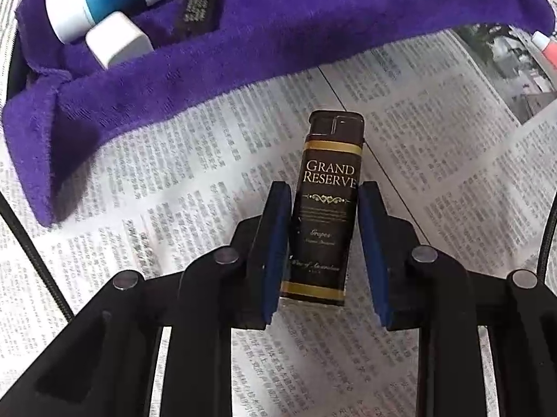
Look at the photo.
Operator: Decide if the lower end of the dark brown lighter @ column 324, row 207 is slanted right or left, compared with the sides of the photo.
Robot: left
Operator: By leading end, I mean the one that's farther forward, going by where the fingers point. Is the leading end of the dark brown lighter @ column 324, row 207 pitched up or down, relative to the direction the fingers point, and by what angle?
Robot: 40 deg up
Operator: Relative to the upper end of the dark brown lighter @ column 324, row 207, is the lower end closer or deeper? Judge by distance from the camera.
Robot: closer
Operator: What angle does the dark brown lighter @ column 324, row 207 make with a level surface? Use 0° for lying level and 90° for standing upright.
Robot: 2 deg
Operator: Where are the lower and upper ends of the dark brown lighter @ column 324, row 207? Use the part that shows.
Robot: column 310, row 303 and column 337, row 110
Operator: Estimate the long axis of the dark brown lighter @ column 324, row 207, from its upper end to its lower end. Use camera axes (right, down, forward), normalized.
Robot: [-0.19, 0.95, -0.27]
